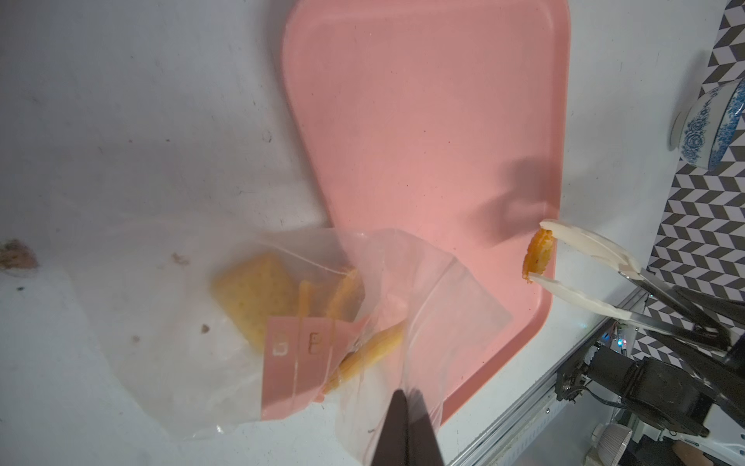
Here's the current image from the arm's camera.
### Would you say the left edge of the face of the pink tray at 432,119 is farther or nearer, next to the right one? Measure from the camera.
Nearer.

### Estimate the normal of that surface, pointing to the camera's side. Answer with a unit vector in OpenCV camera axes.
(0.47, 0.24, -0.85)

